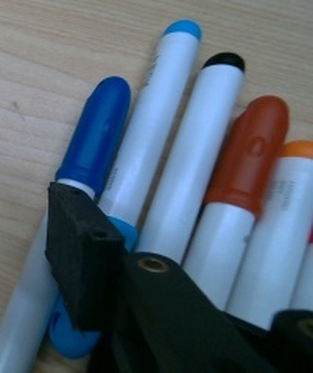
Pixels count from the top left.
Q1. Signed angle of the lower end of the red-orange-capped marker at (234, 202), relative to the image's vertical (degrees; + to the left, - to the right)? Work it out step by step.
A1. Ends: lower (200, 300); upper (270, 96)
Result: 19

